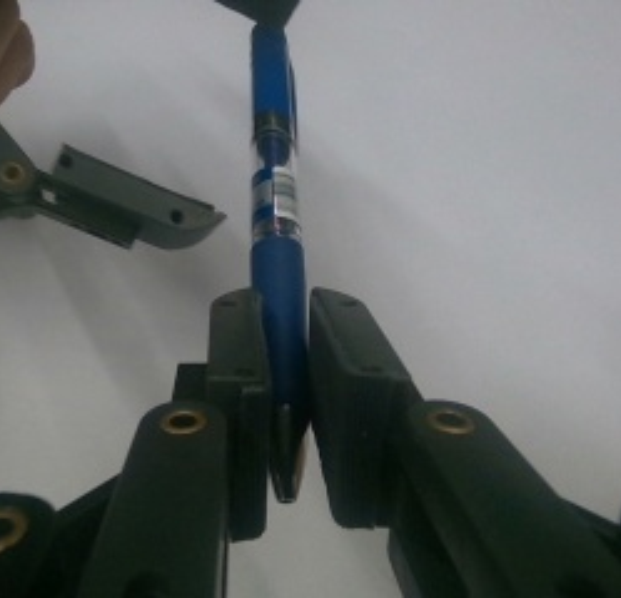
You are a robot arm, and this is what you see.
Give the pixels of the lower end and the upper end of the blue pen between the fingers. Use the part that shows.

(295, 501) and (267, 24)

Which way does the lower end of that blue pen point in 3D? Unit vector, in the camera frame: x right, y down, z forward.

[0.07, 0.87, -0.49]

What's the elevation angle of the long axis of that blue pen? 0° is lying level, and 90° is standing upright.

6°

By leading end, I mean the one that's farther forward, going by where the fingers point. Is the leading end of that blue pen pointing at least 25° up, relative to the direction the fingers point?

yes

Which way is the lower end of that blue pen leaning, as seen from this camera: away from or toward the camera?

toward

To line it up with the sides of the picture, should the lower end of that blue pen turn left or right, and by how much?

turn it left by 3°

